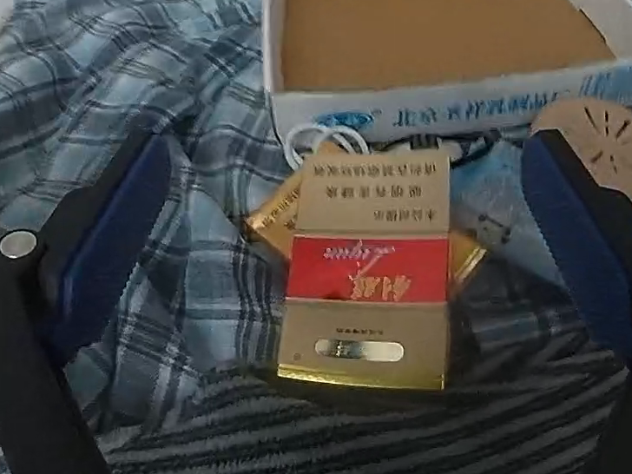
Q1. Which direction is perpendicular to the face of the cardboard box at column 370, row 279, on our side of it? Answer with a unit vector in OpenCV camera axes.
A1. x=-0.25, y=-0.30, z=-0.92

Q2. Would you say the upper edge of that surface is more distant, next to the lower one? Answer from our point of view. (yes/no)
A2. yes

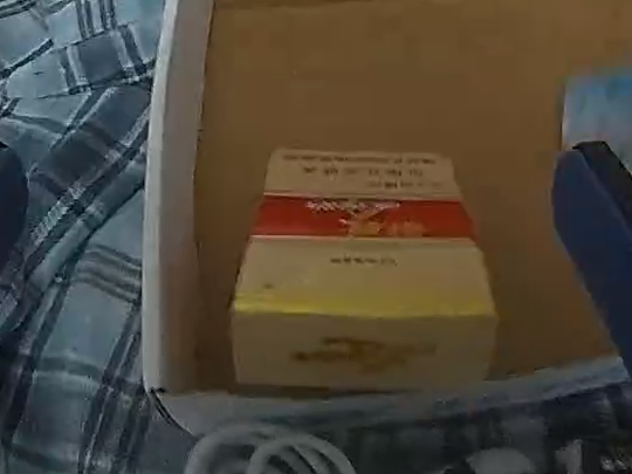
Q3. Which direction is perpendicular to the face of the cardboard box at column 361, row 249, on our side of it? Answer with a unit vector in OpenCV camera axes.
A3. x=-0.02, y=-0.85, z=-0.52

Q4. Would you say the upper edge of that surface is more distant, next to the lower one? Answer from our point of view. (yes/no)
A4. yes

